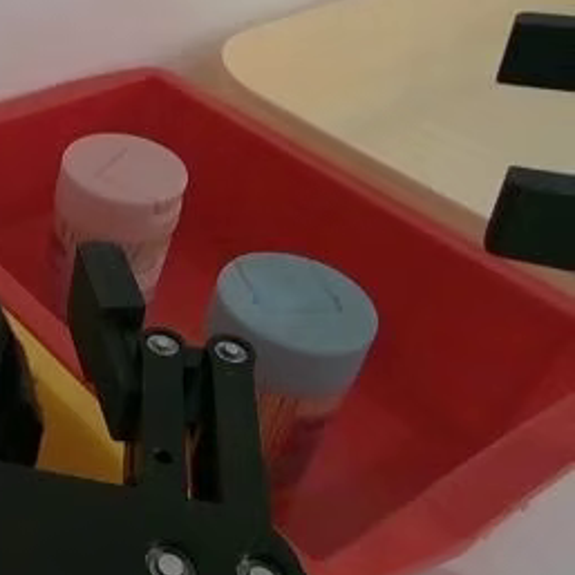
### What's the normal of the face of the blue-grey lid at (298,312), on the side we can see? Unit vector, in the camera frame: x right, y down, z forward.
[0.27, -0.72, -0.63]

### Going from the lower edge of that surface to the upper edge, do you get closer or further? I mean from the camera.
Further.

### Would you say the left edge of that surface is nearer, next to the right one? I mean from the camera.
Yes.

